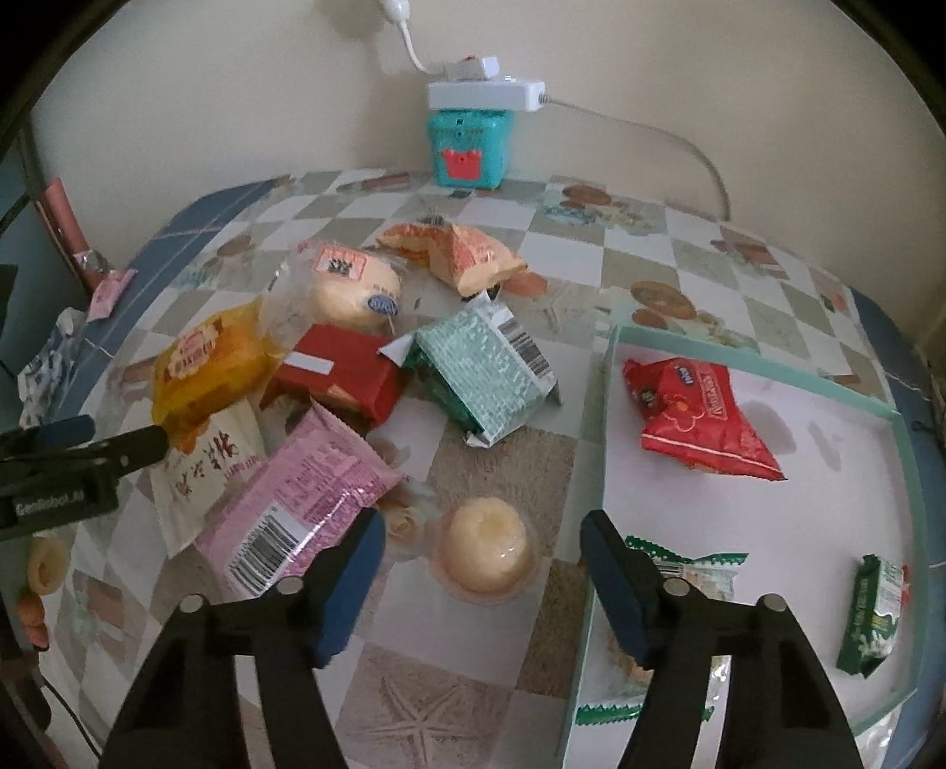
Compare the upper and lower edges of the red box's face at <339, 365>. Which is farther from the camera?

upper

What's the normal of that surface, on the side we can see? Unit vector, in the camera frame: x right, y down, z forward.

x=0.02, y=-0.54, z=-0.84

